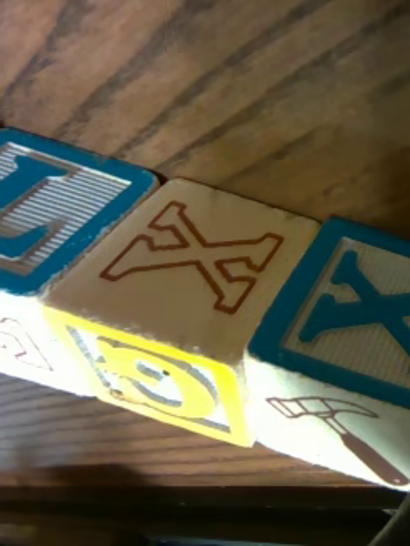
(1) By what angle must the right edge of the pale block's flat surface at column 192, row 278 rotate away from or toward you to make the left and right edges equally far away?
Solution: Turn it away from me by 15 degrees.
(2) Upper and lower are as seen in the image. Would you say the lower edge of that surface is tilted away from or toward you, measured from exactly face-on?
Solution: Toward.
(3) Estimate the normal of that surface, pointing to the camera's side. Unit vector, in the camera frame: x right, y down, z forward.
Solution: (-0.20, -0.58, -0.79)
